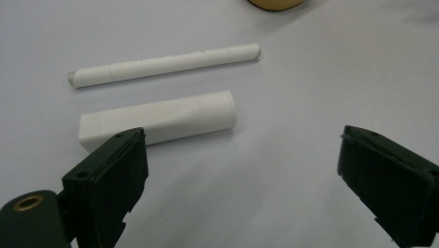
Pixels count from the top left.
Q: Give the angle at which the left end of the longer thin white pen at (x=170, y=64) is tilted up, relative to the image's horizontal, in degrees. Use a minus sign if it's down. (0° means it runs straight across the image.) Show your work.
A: Ends: left (x=68, y=80); right (x=260, y=50)
Result: -9
